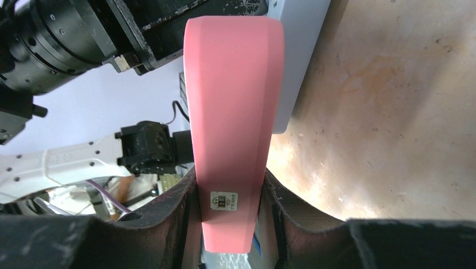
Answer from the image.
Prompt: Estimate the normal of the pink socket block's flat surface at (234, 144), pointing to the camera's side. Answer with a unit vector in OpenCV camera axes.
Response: [-0.03, 0.60, -0.80]

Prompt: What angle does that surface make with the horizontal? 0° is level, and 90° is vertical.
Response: 66 deg.

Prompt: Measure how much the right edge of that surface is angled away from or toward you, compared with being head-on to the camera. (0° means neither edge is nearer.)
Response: Toward me by 3 deg.

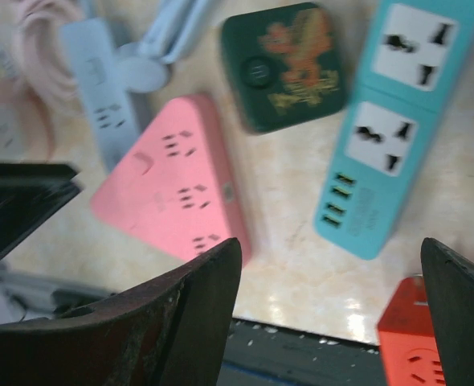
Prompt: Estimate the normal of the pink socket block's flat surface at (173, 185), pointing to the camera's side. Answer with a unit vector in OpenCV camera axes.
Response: [-0.38, 0.31, -0.87]

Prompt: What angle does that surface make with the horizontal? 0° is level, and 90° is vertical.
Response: 19 deg.

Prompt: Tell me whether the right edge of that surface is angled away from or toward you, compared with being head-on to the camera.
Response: Toward me.

